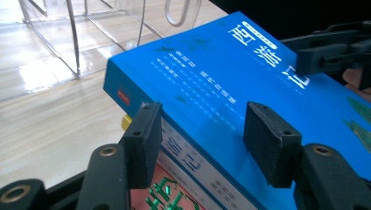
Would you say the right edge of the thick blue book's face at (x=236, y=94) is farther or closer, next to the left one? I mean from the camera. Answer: Farther
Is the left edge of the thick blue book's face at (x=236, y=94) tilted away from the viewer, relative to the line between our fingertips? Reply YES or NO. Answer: NO
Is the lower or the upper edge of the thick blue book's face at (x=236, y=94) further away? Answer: Upper
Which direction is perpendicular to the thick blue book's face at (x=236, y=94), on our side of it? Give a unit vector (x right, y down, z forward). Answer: x=0.29, y=-0.59, z=-0.75
